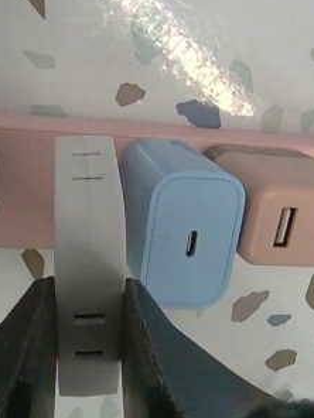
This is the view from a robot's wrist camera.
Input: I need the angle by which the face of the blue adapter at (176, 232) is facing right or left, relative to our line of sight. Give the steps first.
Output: Normal (right, down, forward): [0.24, 0.34, -0.91]
Result: 17° right
